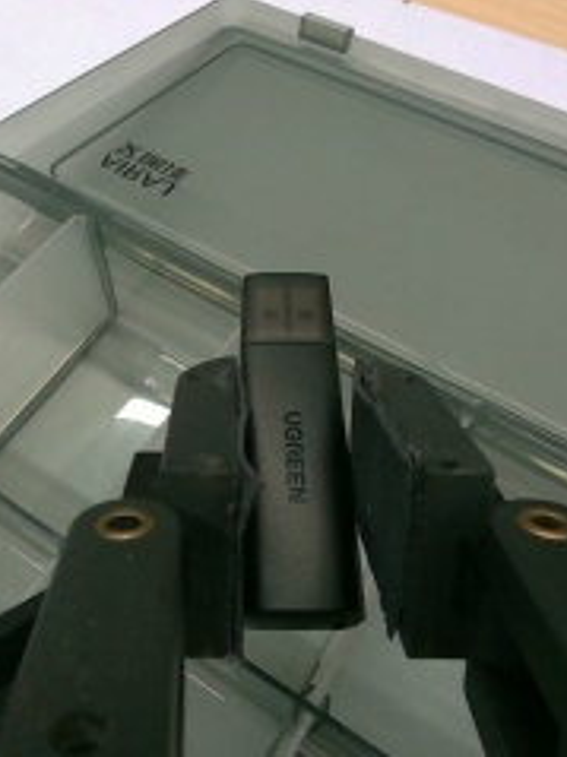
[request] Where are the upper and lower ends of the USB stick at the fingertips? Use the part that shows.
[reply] (287, 274) and (309, 628)
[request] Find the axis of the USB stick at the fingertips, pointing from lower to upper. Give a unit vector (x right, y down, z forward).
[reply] (-0.05, -0.91, 0.41)
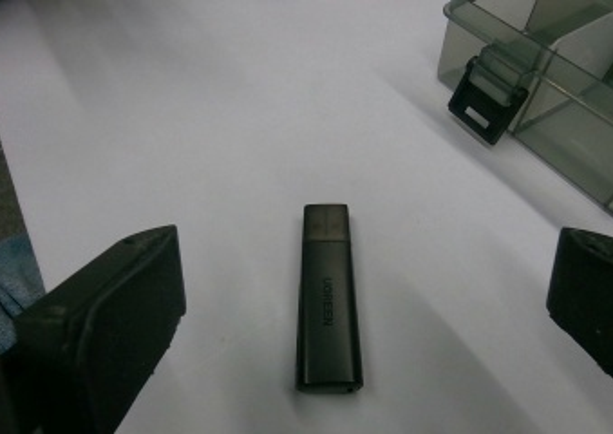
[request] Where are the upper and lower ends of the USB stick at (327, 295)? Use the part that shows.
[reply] (323, 204) and (331, 393)
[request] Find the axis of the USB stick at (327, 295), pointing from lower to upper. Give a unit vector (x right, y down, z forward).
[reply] (-0.01, -0.81, 0.59)
